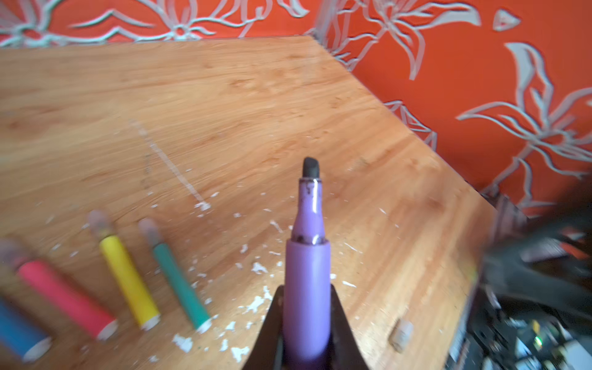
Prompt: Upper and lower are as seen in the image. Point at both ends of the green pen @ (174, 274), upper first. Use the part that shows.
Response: (143, 219) and (205, 331)

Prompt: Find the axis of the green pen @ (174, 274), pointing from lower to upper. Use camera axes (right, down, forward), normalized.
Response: x=-0.65, y=-0.71, z=0.28

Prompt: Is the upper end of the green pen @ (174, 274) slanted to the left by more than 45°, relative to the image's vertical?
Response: no

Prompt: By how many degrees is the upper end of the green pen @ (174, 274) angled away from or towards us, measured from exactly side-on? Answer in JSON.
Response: {"direction": "away", "degrees": 19}

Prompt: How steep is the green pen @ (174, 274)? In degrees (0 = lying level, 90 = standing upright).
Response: 2°

